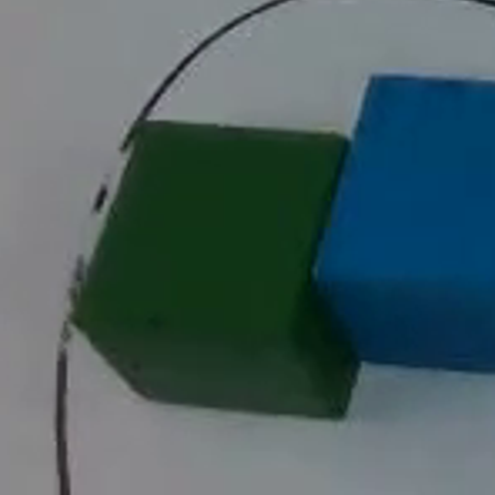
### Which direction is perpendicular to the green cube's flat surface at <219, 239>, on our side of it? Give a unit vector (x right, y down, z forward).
[-0.31, -0.42, -0.86]

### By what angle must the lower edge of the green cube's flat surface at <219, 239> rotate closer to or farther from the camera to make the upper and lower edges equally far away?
Turn it 26 degrees farther from the camera

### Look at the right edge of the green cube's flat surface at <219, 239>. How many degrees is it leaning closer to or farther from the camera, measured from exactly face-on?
21 degrees closer

